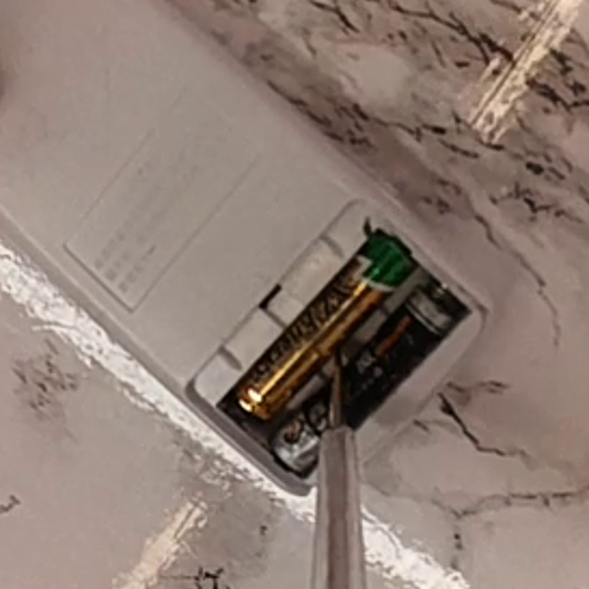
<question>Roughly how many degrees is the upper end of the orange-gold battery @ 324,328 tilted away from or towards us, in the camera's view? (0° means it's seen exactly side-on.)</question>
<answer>Towards by 14 degrees.</answer>
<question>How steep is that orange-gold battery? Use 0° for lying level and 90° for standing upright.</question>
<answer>1 degree.</answer>
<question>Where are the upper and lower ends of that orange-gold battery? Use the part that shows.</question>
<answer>403,246 and 243,409</answer>
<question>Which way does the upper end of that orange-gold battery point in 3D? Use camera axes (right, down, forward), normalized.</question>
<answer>x=0.67, y=-0.70, z=-0.23</answer>
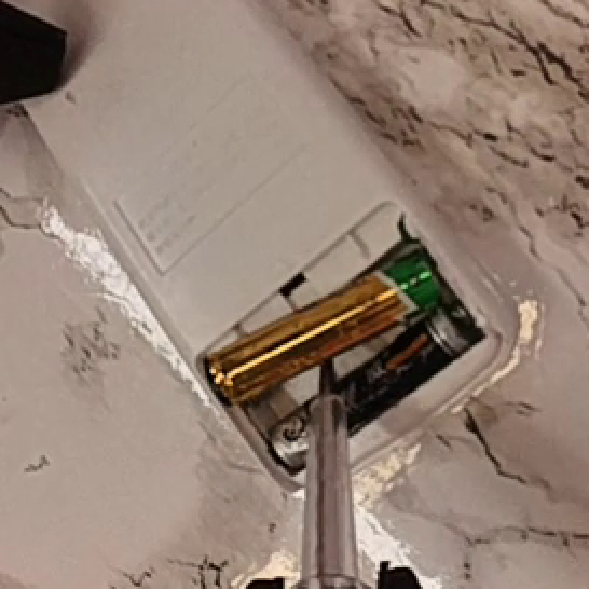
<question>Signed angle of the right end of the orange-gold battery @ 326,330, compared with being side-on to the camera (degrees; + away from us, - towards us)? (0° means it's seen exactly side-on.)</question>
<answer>-11</answer>
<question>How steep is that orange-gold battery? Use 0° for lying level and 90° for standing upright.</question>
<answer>9 degrees.</answer>
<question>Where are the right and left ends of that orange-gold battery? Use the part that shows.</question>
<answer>437,273 and 214,386</answer>
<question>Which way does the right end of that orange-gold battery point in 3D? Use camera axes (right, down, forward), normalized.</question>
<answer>x=0.87, y=-0.45, z=-0.19</answer>
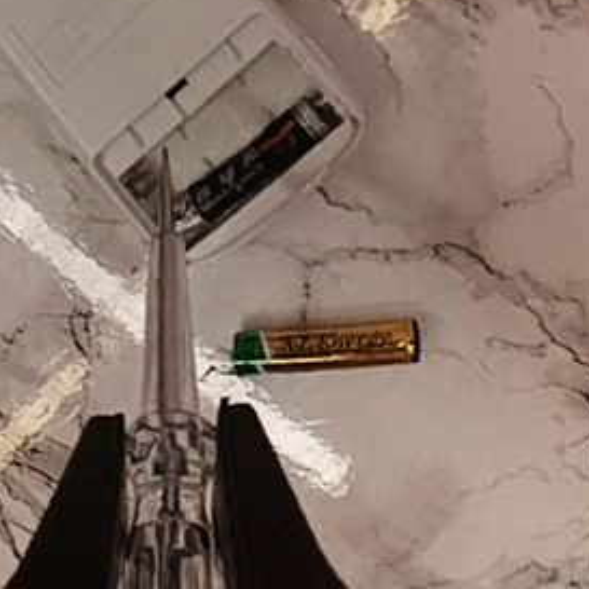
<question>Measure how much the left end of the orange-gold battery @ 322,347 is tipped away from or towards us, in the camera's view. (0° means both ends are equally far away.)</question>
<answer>Away by 5 degrees.</answer>
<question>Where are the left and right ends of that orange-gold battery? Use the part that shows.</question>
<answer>226,352 and 418,339</answer>
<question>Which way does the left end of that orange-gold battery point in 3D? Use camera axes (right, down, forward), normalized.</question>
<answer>x=-0.99, y=0.06, z=0.11</answer>
